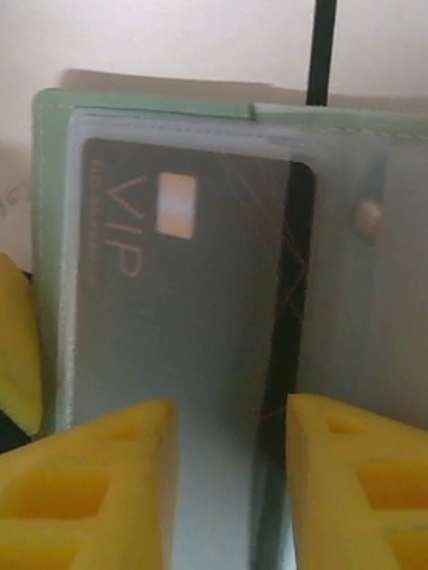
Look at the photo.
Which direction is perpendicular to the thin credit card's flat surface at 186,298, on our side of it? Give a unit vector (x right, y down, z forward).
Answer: x=-0.60, y=0.19, z=-0.78
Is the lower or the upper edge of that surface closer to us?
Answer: Upper
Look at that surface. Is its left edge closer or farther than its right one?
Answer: Farther
